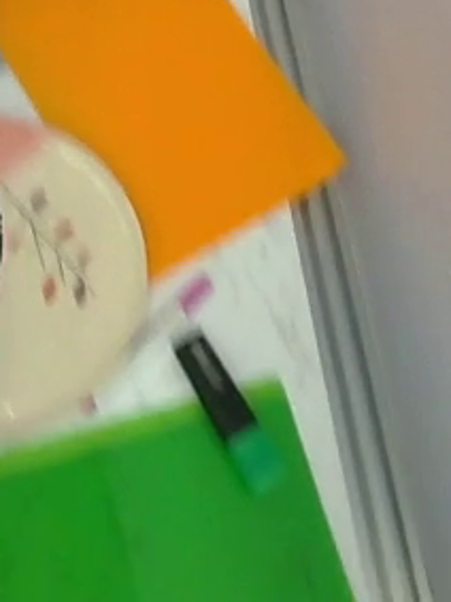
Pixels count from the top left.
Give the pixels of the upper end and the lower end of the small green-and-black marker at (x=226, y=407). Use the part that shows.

(x=182, y=331) and (x=273, y=487)

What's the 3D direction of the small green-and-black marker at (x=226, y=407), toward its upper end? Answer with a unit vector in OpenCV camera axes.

(-0.53, -0.84, 0.13)

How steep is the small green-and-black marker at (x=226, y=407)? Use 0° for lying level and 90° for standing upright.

3°.

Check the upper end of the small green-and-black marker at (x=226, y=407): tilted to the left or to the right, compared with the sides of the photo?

Left.

